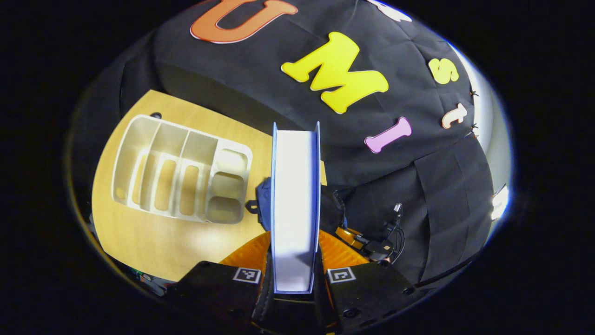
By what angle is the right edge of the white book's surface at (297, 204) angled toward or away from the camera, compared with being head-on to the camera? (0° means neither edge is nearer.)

2° away

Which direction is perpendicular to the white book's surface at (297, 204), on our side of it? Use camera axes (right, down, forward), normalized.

x=0.04, y=-0.17, z=-0.98

